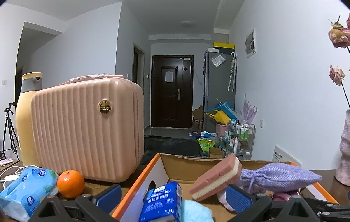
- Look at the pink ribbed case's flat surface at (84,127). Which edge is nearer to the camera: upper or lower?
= upper
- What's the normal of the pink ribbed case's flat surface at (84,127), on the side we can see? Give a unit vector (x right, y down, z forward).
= [-0.05, 0.09, -0.99]
